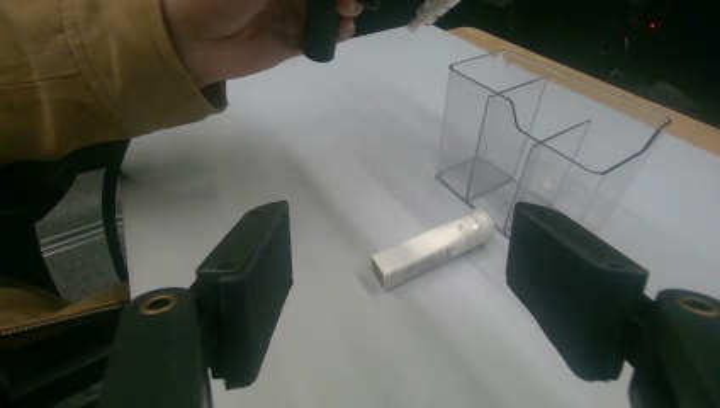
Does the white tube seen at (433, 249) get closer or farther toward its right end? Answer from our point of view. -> farther
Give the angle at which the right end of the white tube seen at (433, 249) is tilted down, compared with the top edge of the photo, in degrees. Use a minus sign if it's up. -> -24
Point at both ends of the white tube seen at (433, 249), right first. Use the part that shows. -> (492, 222) and (375, 275)
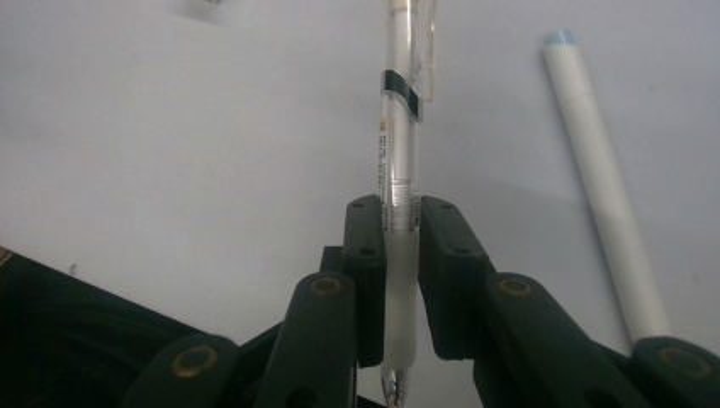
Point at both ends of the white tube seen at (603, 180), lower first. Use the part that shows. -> (653, 340) and (556, 32)
